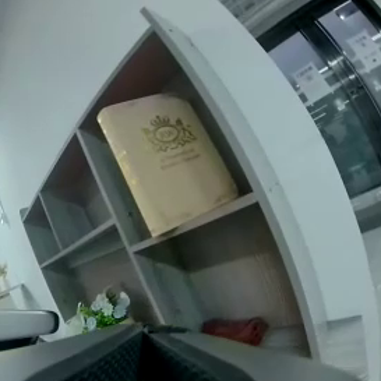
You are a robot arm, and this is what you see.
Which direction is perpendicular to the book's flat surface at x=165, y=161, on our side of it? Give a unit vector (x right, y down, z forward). x=0.38, y=-0.31, z=-0.87
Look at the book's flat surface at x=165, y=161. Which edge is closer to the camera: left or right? the left edge
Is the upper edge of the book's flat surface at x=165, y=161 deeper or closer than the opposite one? deeper
